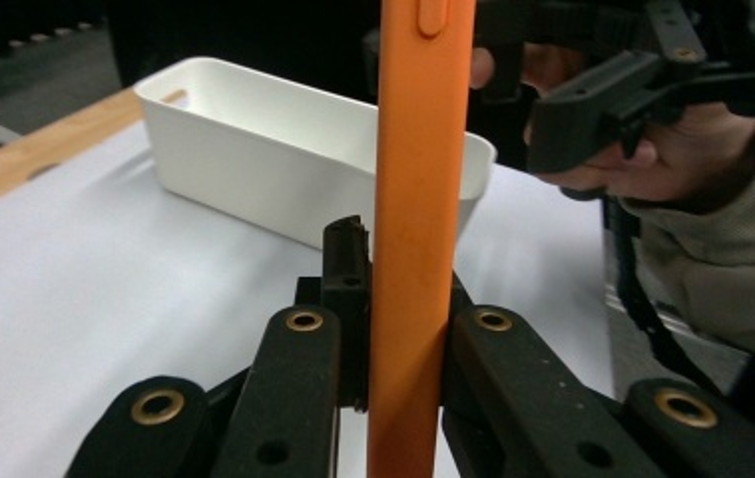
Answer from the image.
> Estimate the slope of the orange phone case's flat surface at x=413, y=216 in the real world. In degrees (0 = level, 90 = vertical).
64°
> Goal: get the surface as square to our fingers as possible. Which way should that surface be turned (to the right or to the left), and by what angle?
turn it 2° to the right
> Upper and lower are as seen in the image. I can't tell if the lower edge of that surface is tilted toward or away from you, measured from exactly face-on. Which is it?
away from me
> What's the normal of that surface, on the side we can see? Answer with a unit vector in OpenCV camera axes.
x=0.06, y=0.27, z=-0.96
